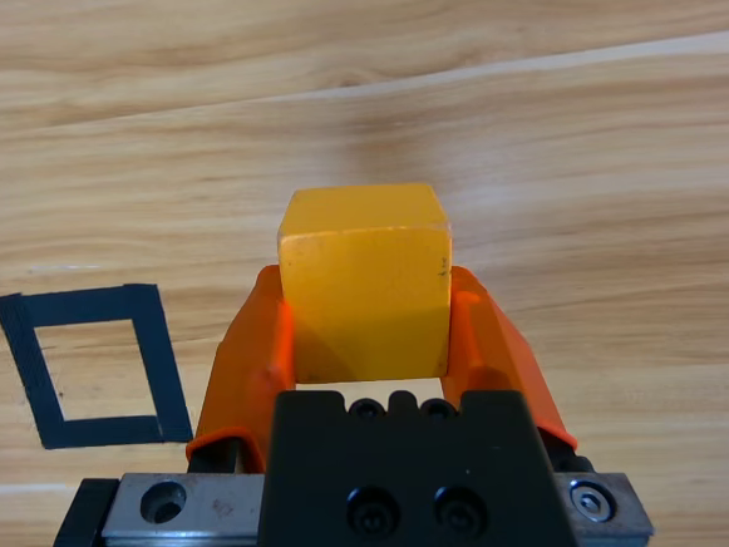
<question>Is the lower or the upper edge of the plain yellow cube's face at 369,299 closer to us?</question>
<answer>the upper edge</answer>
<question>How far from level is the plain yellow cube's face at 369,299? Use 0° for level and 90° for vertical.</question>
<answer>6°</answer>
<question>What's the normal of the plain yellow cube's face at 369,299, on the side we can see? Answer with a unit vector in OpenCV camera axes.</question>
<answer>x=0.00, y=0.40, z=-0.92</answer>
